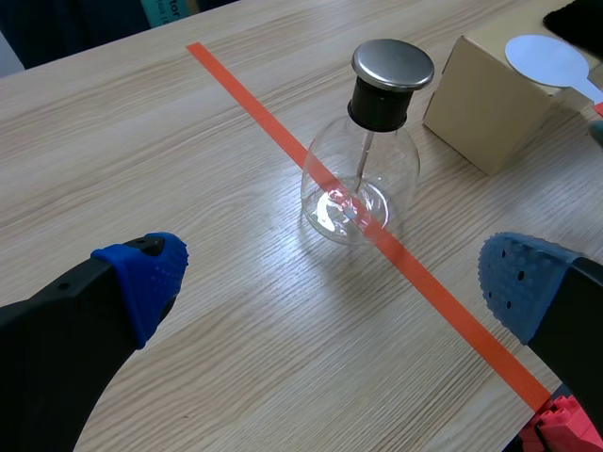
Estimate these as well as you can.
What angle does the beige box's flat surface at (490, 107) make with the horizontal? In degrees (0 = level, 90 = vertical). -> 88 degrees
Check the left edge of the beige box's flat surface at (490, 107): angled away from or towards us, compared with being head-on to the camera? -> Away
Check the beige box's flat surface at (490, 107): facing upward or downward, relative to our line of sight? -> Down
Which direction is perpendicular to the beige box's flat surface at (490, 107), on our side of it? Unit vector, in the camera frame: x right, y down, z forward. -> (-0.76, 0.52, -0.39)
